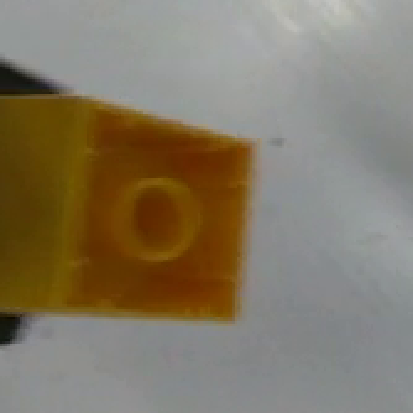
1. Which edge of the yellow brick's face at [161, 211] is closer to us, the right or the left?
left
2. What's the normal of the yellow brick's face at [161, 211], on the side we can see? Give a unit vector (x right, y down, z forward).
x=0.67, y=-0.01, z=-0.75
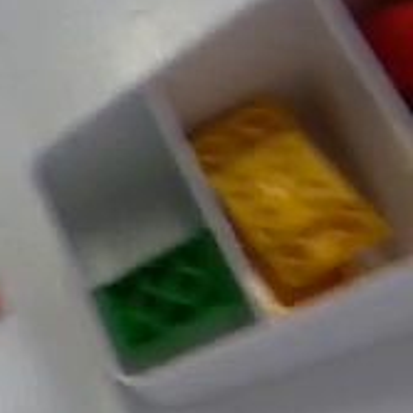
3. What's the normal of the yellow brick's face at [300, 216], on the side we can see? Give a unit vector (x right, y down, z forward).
x=-0.16, y=-0.24, z=-0.96
